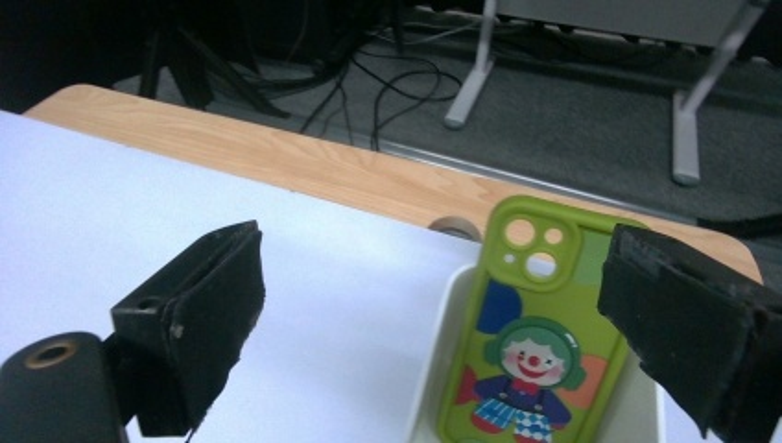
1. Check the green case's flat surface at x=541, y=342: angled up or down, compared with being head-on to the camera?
Down
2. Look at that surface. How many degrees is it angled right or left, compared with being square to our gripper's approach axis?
Left by 17°
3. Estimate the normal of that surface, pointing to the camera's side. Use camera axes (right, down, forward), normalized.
[-0.29, 0.26, -0.92]
